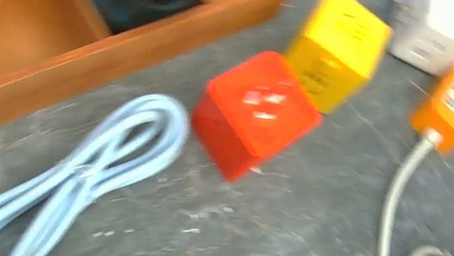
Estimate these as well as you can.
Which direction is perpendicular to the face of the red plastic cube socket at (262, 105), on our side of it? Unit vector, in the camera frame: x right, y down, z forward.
x=0.32, y=-0.39, z=-0.86

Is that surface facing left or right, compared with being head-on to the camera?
right

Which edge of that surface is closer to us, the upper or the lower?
the lower edge

